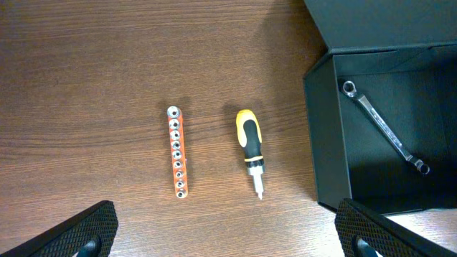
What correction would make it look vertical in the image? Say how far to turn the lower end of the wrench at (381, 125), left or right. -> turn it left by 40°
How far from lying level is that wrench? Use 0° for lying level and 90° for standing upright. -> 1°
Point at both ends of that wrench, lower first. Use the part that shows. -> (424, 175) and (345, 81)
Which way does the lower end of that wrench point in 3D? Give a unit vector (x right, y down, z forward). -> (0.63, 0.77, -0.04)
